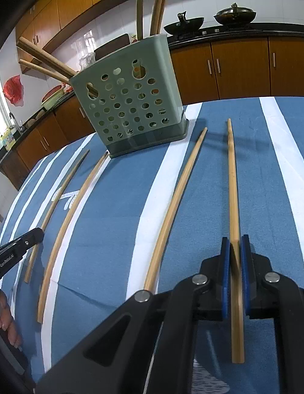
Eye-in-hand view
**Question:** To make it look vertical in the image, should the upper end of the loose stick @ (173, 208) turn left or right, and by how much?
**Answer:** Turn it 20 degrees left.

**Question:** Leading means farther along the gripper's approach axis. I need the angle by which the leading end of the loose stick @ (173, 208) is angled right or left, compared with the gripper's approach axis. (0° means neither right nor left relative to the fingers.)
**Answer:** 8 degrees right.

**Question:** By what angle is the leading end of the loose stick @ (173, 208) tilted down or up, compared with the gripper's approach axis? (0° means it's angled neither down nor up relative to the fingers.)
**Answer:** 36 degrees up.

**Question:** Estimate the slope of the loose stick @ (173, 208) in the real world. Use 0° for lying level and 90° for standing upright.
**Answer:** 1 degree.

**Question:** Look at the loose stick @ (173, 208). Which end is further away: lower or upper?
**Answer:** The upper end.

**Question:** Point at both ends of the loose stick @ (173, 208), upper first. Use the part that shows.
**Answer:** (206, 127) and (147, 291)

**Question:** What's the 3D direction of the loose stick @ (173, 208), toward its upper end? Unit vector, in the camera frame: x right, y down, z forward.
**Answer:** (0.37, -0.77, 0.52)

